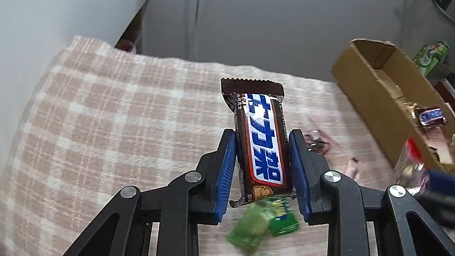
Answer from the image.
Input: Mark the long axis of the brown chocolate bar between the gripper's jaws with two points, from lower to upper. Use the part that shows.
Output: column 264, row 204 and column 258, row 75
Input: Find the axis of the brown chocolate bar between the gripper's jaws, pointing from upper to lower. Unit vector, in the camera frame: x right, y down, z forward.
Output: x=-0.04, y=0.91, z=-0.41
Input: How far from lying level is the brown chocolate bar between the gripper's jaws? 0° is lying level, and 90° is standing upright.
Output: 7°
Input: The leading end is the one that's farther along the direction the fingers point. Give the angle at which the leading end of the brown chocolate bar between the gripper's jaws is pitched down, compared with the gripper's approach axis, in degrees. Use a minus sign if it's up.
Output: -38
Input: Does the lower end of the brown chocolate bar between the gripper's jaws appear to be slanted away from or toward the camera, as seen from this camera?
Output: toward
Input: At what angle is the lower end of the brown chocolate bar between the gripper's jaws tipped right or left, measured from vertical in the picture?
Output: 3° right
